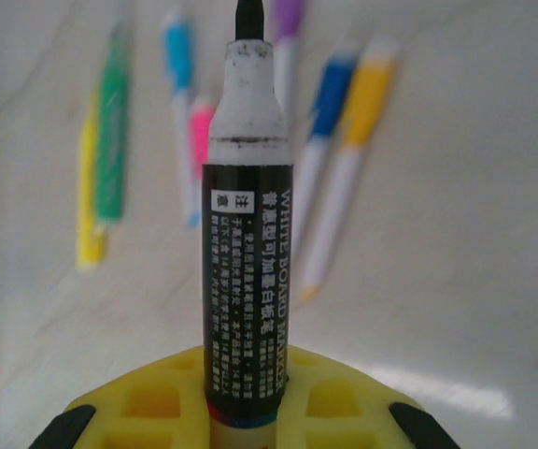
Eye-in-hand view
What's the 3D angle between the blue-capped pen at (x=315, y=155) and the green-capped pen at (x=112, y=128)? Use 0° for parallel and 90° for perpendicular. 11°
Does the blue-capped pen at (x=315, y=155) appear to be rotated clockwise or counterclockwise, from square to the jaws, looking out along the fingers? CW
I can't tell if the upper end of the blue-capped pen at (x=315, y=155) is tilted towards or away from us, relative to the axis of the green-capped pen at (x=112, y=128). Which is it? Towards
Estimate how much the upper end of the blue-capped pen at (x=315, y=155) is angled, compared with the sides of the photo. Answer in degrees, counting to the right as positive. 15
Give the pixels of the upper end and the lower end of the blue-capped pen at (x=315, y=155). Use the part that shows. (x=345, y=41) and (x=289, y=255)
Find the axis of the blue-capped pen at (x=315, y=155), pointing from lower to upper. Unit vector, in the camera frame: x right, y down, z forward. x=0.22, y=-0.92, z=-0.33
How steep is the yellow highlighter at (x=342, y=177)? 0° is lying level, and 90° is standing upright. 2°
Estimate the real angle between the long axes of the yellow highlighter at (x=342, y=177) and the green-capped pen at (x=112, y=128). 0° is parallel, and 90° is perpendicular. 10°
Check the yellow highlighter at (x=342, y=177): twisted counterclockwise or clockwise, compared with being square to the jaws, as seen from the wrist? CW
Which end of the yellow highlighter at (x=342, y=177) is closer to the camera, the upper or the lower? Upper
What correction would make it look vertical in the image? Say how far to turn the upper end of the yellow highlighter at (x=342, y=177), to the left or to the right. Turn it left by 17°
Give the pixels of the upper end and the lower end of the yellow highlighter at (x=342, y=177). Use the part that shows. (x=384, y=38) and (x=306, y=300)
